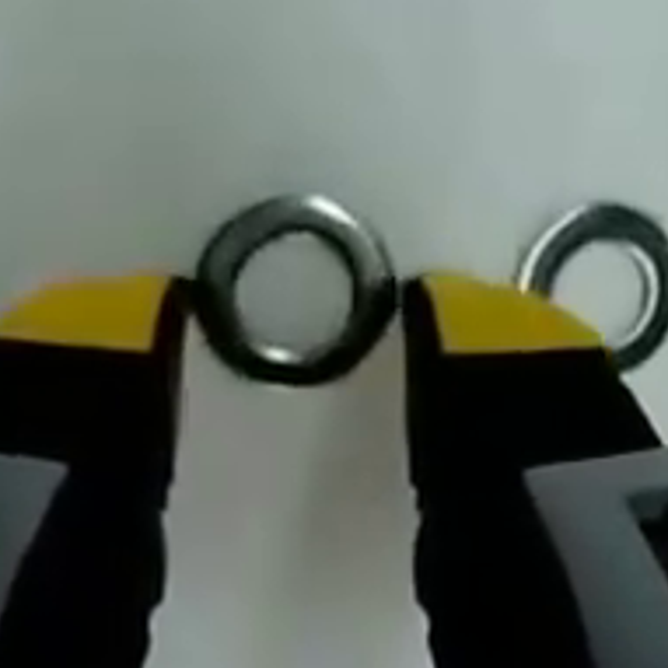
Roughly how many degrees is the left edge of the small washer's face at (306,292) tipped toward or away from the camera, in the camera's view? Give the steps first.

Normal (right, down, forward): [0.08, 0.17, -0.98]
Result: 2 degrees toward

